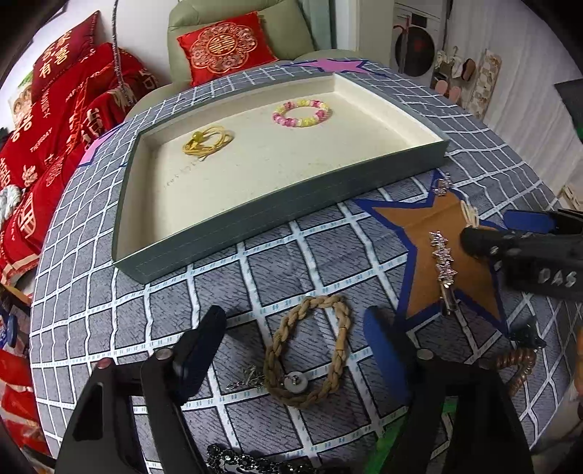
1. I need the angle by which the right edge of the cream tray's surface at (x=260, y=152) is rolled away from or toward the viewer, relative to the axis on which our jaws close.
toward by 4 deg
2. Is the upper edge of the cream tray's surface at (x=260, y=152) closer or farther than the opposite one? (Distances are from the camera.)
farther
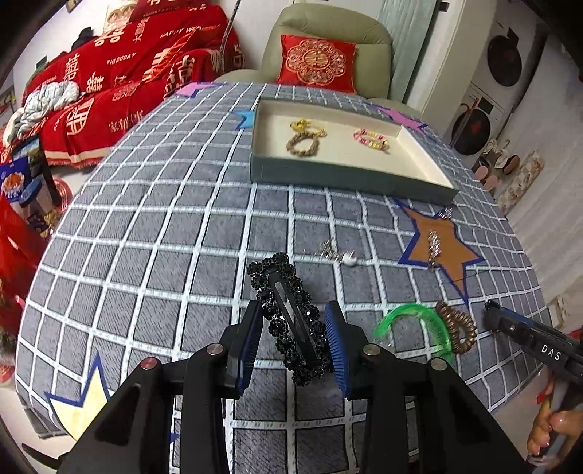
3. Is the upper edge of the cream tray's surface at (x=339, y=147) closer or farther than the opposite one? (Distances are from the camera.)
farther
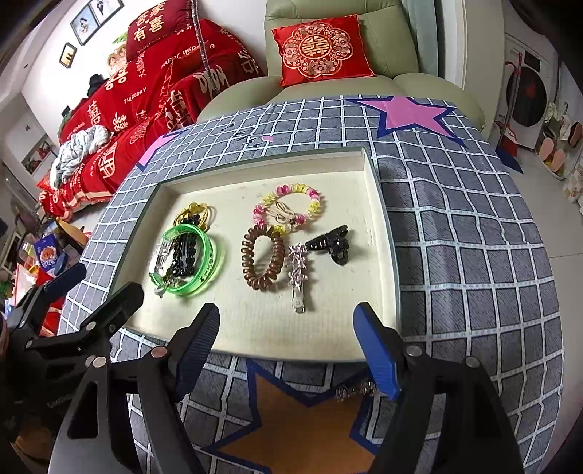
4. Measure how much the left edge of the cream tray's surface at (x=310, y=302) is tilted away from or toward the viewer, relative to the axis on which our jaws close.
away by 13 deg
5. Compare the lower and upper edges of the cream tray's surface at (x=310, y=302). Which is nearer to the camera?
lower
